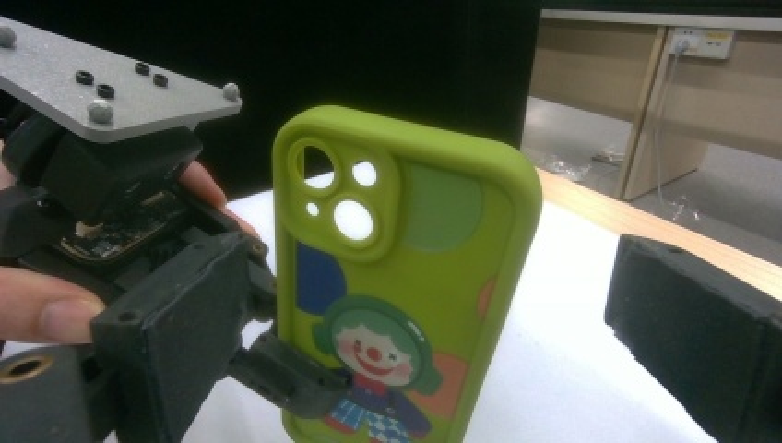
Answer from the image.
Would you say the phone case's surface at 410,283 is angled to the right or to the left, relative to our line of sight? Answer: Left
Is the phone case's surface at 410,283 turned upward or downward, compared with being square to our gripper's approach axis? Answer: Down
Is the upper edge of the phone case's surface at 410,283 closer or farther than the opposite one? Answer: Closer
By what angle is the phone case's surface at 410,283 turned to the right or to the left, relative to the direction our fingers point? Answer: 22 degrees left
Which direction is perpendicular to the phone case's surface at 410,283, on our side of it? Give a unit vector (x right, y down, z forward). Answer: [-0.37, 0.47, -0.80]
